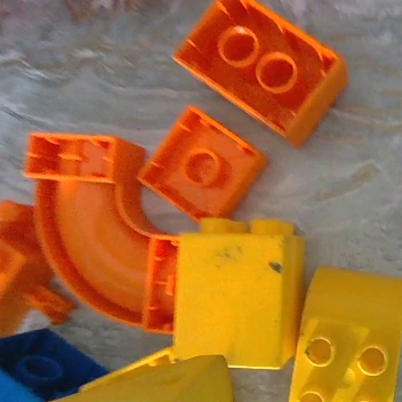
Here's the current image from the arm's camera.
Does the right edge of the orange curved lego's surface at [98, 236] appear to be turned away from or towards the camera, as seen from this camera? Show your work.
Normal (right, down, forward): x=-0.48, y=-0.01, z=-0.87
Result: towards
